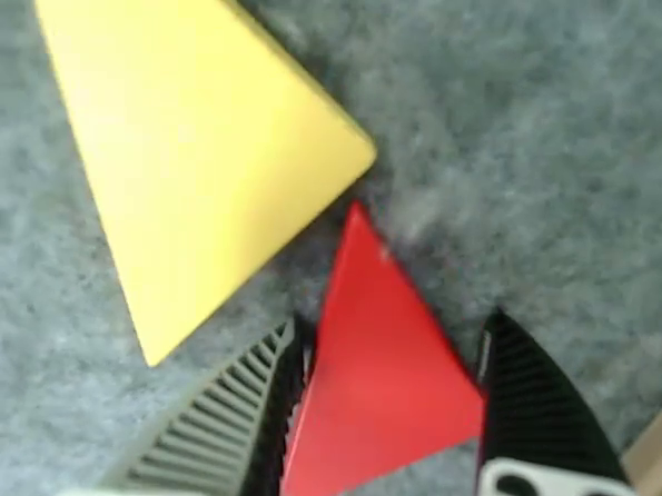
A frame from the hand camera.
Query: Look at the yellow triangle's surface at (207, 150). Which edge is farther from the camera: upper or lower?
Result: Lower
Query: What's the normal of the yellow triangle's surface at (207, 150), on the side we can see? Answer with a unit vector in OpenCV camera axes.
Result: (-0.04, 0.45, -0.89)
